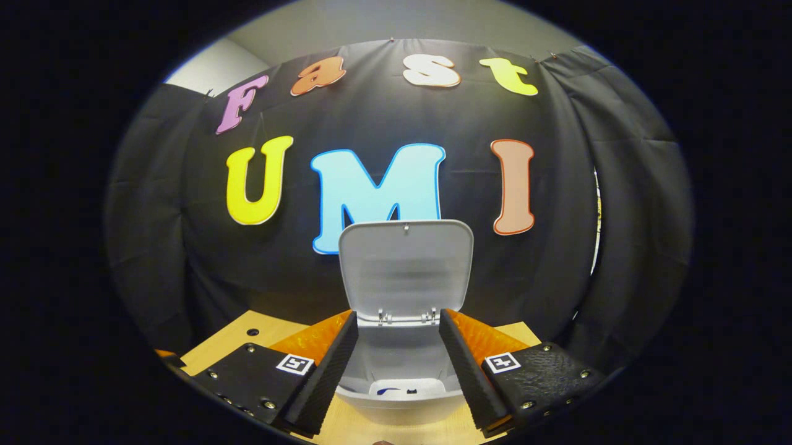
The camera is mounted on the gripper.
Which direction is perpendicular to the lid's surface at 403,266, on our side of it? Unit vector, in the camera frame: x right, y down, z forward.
x=-0.01, y=0.26, z=-0.97
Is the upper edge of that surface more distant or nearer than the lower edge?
Nearer
